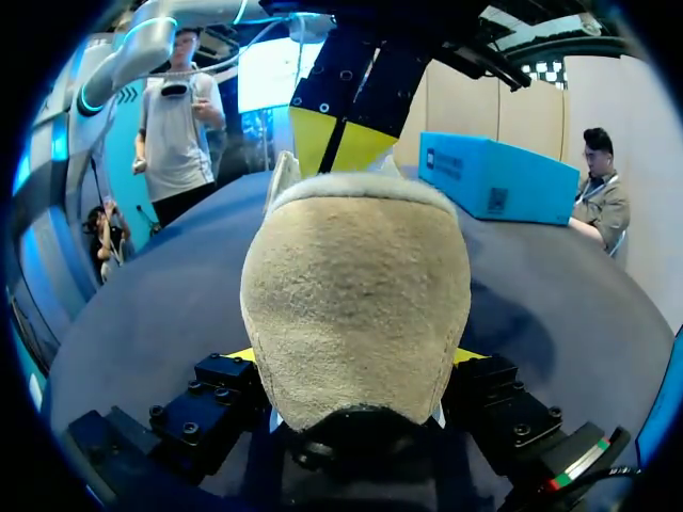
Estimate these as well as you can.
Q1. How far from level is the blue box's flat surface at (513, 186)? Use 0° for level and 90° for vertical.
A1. 90 deg

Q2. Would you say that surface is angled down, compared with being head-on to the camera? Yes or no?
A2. yes

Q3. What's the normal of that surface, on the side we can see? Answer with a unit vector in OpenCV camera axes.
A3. [-0.01, 0.52, -0.85]

